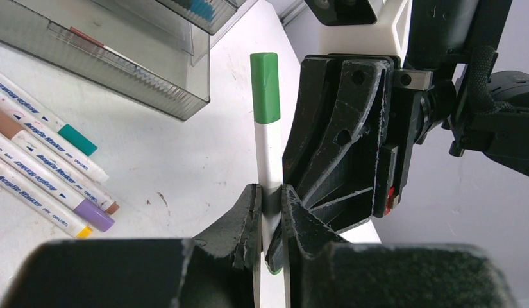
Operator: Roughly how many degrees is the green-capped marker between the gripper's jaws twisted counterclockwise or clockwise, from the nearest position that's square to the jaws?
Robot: 2 degrees counterclockwise
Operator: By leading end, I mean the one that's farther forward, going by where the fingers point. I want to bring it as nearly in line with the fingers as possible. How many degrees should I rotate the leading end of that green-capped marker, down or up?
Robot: turn it 60 degrees down
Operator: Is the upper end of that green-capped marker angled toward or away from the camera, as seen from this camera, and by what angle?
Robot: 23 degrees toward the camera
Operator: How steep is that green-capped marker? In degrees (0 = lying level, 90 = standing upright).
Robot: 33 degrees
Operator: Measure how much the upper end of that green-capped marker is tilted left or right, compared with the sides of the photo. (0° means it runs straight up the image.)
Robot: 3 degrees left
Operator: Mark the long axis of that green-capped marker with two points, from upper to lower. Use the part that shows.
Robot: [264, 53] and [273, 254]
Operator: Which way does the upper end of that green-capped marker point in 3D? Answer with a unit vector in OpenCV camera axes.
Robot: x=-0.05, y=-0.94, z=-0.34
